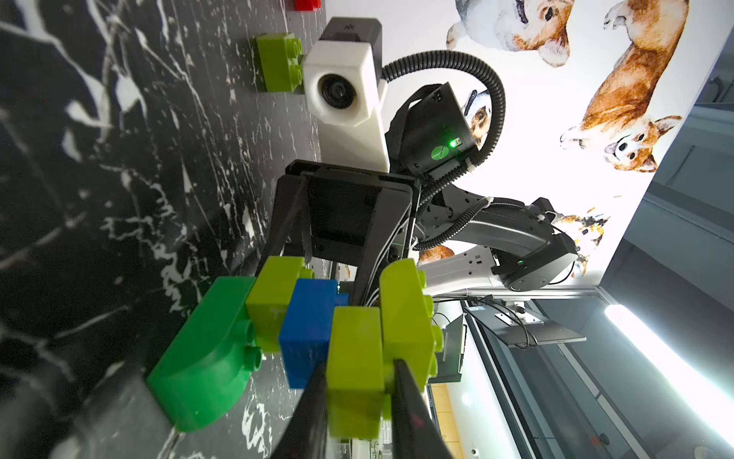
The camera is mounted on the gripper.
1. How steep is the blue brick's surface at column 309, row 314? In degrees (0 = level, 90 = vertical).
86°
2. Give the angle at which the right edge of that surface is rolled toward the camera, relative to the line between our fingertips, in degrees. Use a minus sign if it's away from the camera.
-4
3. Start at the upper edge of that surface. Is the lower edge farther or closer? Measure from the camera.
closer
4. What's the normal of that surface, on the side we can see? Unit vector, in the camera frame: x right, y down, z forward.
(0.08, -0.81, -0.58)
